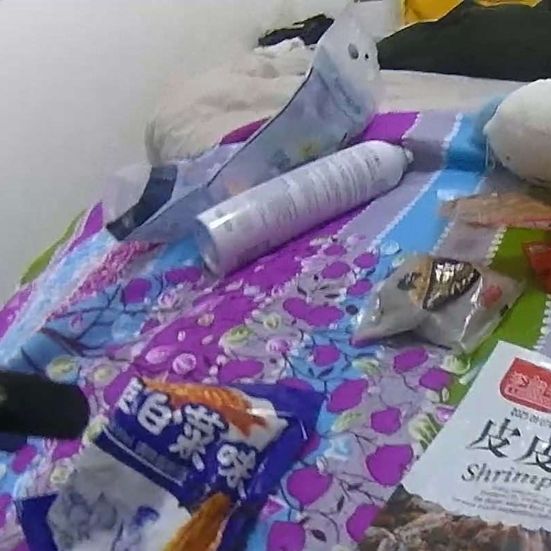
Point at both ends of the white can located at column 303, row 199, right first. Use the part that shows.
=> column 410, row 155 and column 200, row 253
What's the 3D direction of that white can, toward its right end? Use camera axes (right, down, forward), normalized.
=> [0.82, -0.45, 0.37]
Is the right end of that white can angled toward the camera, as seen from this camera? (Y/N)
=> N
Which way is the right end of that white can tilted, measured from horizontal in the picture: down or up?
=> up
